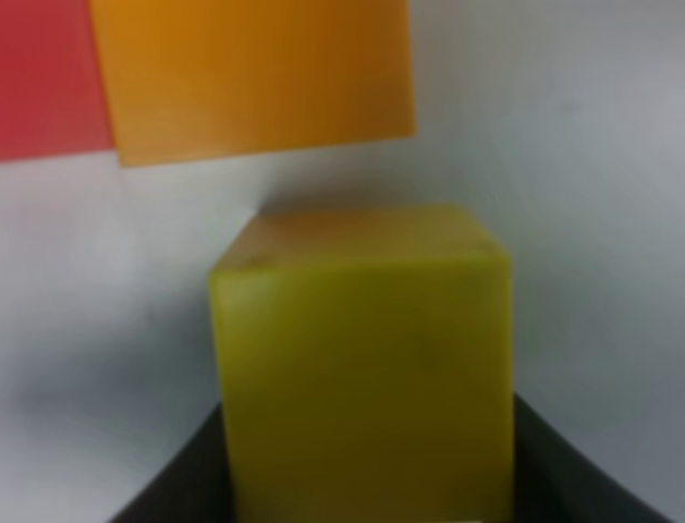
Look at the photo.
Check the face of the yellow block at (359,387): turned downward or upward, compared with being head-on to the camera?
Down
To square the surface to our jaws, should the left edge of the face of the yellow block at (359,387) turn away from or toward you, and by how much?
Turn it toward me by 2°
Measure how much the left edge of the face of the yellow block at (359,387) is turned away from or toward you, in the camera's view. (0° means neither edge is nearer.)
Toward by 1°
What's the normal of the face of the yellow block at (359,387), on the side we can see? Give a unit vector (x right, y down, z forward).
x=0.00, y=0.21, z=-0.98
